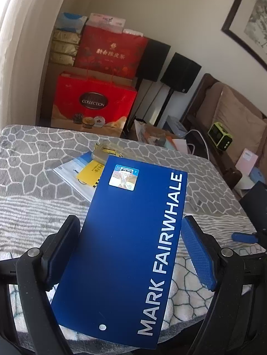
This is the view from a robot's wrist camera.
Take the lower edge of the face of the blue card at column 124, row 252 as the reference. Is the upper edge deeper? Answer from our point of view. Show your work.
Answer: Normal (right, down, forward): (0.09, -0.58, -0.81)
Result: Yes.
